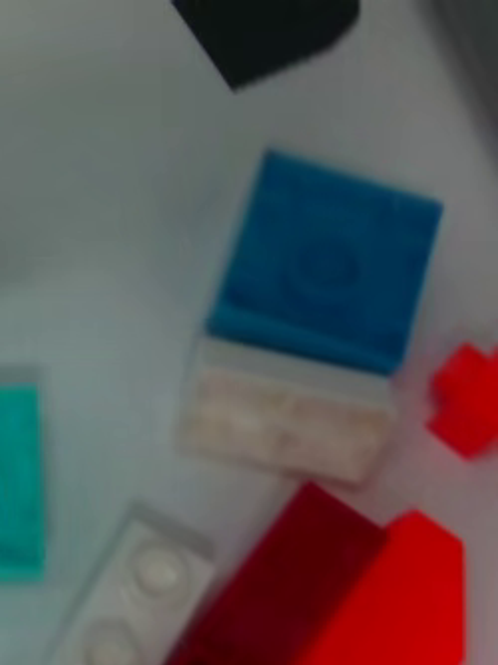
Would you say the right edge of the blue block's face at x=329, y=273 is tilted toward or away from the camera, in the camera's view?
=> Away from the camera.
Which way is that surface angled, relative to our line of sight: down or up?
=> Up.
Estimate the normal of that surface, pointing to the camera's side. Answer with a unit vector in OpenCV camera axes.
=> (0.28, -0.36, -0.89)
